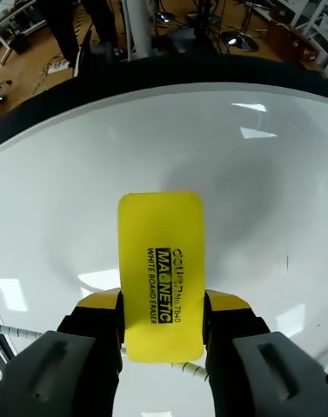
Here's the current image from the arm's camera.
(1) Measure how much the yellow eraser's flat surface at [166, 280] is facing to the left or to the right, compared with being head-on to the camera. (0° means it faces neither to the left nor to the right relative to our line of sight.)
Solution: 1° right
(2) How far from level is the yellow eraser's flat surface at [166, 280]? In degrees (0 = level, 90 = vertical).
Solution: 5°
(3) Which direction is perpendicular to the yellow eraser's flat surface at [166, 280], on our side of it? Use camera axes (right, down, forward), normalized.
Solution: (0.01, -0.16, -0.99)
